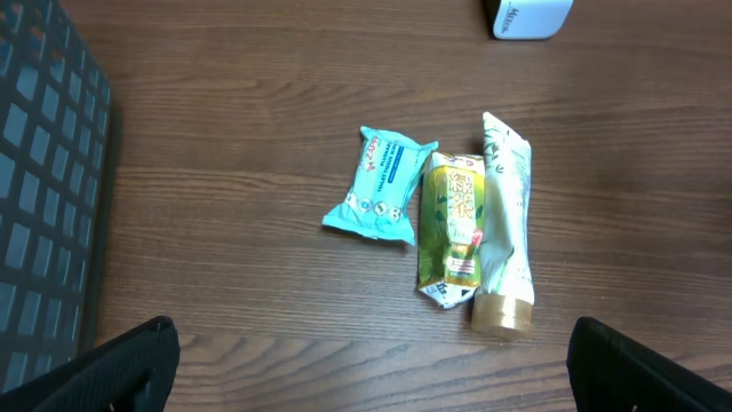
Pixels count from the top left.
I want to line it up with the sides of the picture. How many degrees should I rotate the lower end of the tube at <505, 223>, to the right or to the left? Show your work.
Ends: lower <502, 338>; upper <508, 111>
Result: Turn it 2° right
